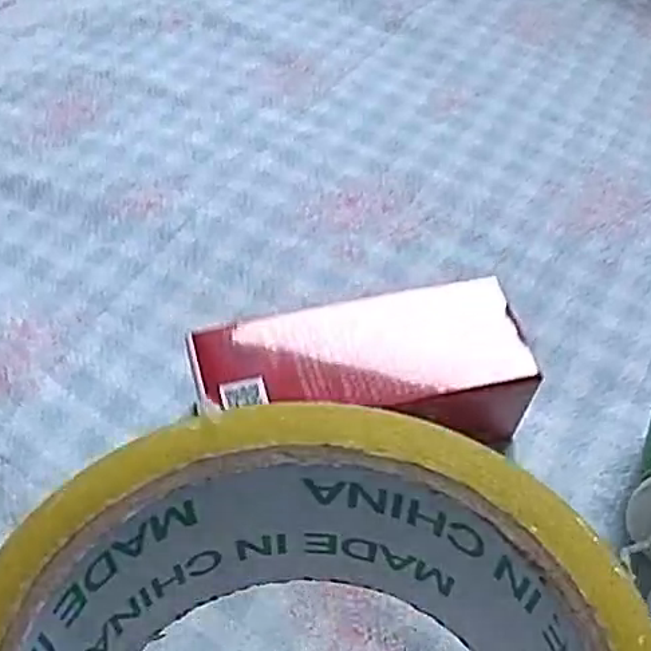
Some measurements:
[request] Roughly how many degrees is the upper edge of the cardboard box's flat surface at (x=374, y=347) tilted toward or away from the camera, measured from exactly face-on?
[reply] 34° away.
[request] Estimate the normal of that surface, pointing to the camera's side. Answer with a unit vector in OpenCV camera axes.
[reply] (0.07, -0.58, -0.82)
